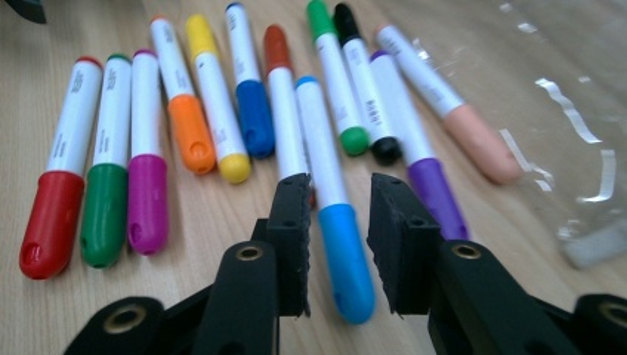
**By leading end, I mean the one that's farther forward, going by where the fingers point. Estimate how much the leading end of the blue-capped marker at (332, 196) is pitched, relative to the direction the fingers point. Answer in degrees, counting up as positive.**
39

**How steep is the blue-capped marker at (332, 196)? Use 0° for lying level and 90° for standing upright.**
1 degree

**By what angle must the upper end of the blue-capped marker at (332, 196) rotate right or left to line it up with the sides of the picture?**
turn it right by 12 degrees

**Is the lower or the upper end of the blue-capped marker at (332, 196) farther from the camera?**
upper

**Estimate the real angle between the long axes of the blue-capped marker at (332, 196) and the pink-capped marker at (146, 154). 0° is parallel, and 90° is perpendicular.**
7 degrees

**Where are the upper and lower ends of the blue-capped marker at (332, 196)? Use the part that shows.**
(305, 76) and (359, 323)

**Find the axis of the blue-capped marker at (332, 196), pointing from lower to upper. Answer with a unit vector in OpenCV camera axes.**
(-0.16, -0.83, 0.53)

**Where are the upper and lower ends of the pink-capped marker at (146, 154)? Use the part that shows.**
(145, 50) and (148, 255)

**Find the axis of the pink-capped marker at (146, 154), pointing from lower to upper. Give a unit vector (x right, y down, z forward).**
(-0.28, -0.81, 0.51)

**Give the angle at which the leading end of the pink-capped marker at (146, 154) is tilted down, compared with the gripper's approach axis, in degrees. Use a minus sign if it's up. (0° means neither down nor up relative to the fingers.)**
-40

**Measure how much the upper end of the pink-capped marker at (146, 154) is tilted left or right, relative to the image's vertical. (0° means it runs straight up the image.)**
left by 1 degree

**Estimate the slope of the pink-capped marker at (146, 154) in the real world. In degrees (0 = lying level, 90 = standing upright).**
0 degrees

